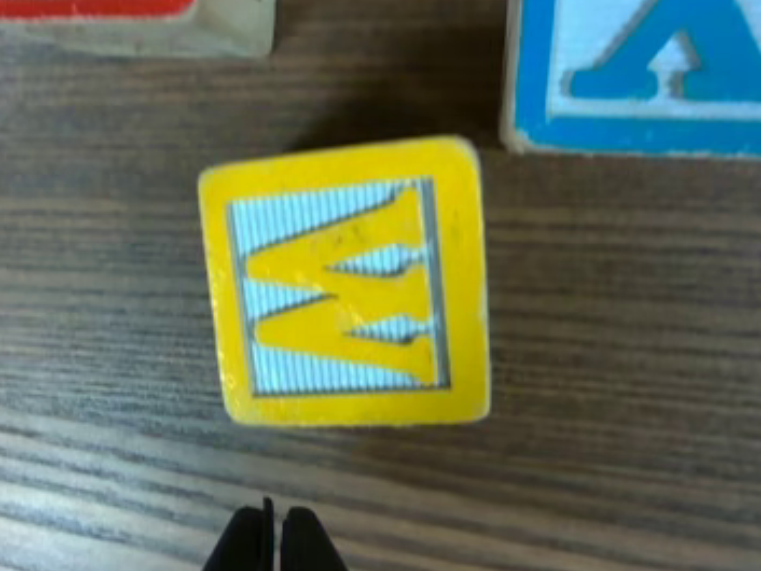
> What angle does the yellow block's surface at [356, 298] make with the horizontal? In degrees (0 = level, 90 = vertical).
1 degree.
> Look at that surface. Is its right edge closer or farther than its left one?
Closer.
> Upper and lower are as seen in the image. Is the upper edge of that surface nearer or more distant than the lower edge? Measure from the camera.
Nearer.
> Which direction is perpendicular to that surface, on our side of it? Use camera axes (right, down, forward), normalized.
[-0.13, 0.21, -0.97]
